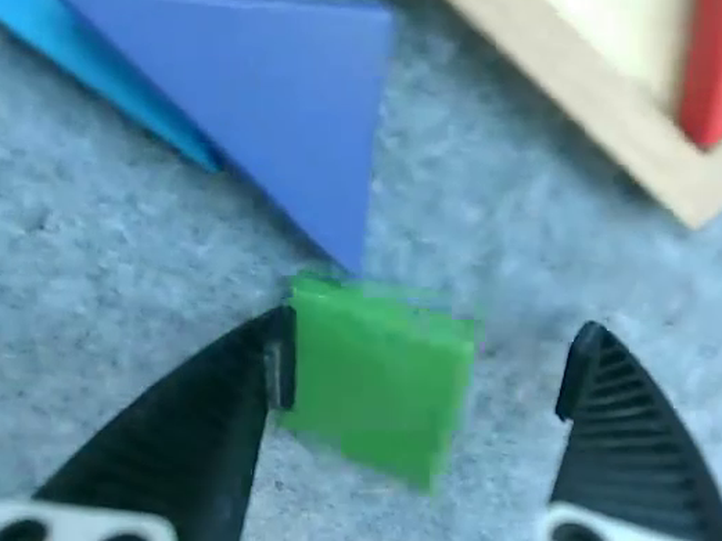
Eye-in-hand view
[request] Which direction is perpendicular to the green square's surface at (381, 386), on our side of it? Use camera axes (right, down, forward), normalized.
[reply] [-0.13, 0.49, -0.86]
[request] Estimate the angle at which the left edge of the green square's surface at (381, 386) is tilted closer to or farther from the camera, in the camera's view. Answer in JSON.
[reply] {"direction": "farther", "degrees": 8}
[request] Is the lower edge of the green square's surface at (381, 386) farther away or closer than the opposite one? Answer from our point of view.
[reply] farther away
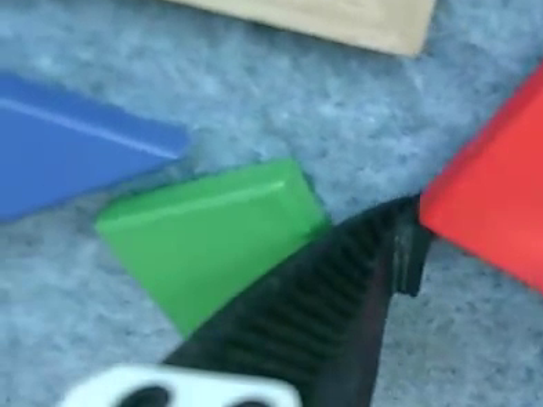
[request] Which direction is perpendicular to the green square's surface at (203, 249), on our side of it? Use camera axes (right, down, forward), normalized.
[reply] [-0.21, 0.66, -0.72]
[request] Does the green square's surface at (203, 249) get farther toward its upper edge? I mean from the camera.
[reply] no
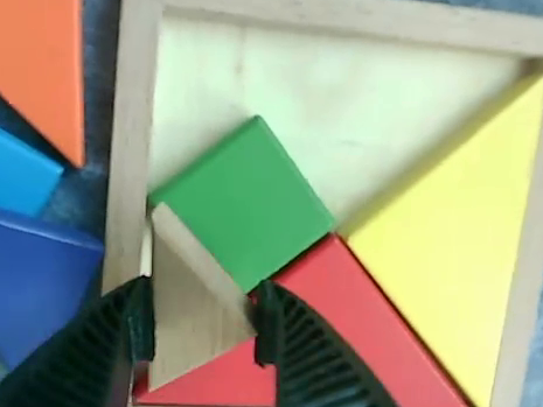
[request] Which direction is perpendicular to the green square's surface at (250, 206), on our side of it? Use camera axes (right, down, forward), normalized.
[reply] [0.23, 0.17, -0.96]
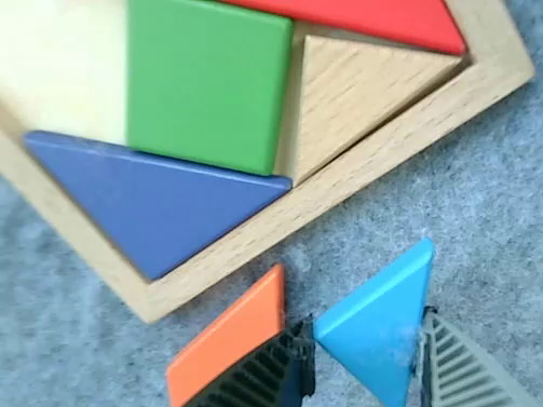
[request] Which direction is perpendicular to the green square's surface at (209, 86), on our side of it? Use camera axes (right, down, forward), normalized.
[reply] [-0.18, 0.30, -0.93]
